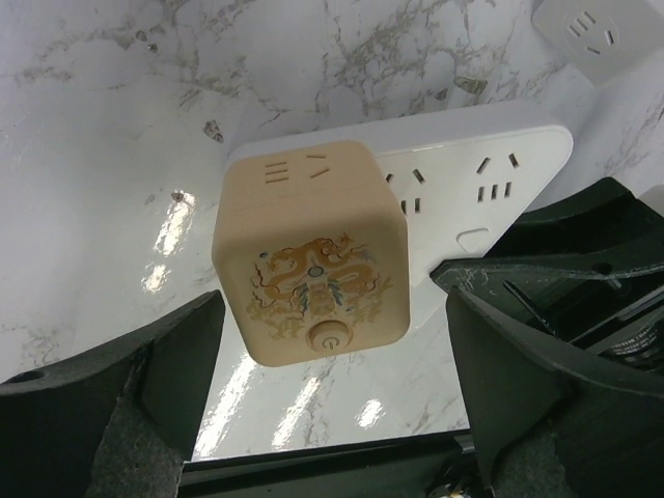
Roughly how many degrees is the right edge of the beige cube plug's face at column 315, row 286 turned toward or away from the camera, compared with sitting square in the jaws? 9 degrees away.
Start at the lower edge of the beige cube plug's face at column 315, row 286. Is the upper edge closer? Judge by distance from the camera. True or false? True.
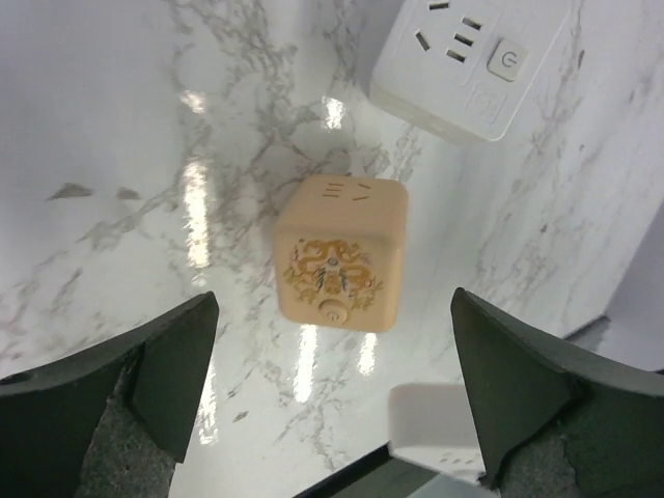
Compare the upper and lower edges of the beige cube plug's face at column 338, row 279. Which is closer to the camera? Upper.
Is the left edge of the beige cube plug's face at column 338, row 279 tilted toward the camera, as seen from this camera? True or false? False.
